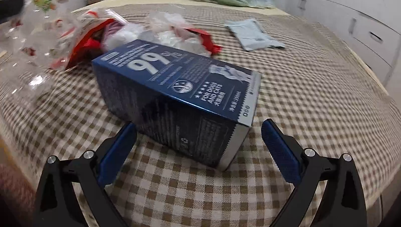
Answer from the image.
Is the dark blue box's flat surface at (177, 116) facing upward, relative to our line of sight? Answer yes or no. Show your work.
Normal (right, down, forward): (-0.40, 0.62, -0.68)
Result: no

